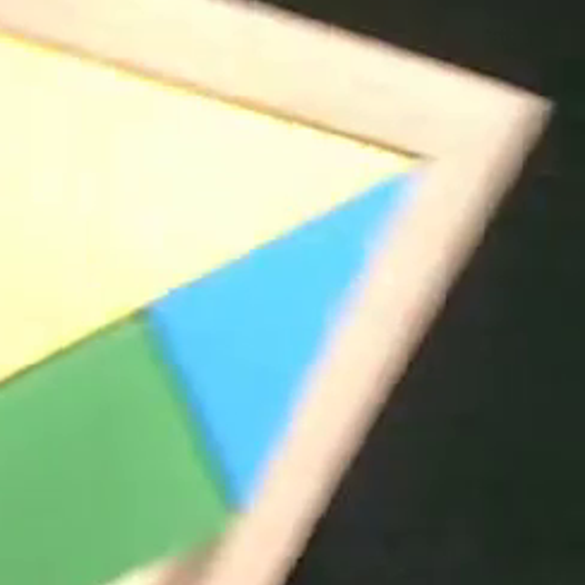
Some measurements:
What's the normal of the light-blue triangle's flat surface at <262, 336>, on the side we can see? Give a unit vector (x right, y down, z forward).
[0.48, 0.29, -0.83]
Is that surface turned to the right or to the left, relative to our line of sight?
right
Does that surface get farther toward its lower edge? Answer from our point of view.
yes
